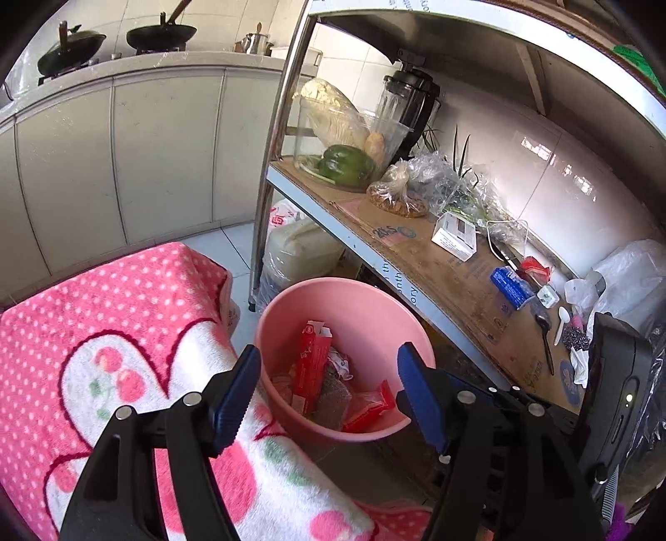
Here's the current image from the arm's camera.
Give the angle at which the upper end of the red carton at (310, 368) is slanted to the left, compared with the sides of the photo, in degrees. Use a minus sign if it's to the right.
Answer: -11
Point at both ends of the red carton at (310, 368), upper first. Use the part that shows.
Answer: (319, 321) and (301, 414)
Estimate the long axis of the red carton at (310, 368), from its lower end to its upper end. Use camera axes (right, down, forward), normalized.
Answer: [0.19, -0.97, 0.16]
